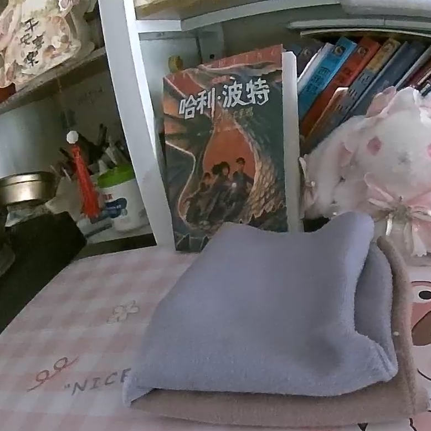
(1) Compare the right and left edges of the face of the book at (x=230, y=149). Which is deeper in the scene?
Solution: Left.
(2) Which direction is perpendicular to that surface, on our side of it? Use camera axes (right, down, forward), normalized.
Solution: x=-0.59, y=0.15, z=-0.79
